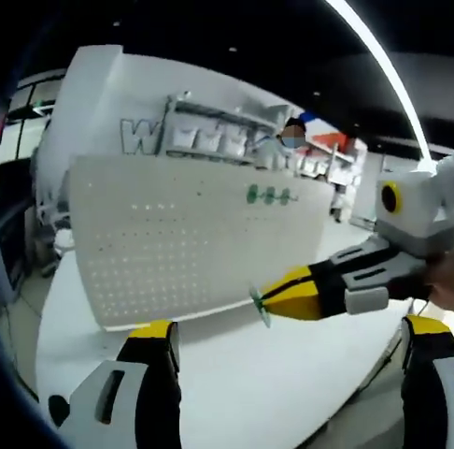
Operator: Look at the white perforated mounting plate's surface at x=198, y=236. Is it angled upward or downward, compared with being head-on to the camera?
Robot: downward
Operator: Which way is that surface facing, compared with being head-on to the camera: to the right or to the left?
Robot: to the right
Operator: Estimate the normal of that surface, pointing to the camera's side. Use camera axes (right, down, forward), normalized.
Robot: x=0.44, y=0.31, z=-0.84
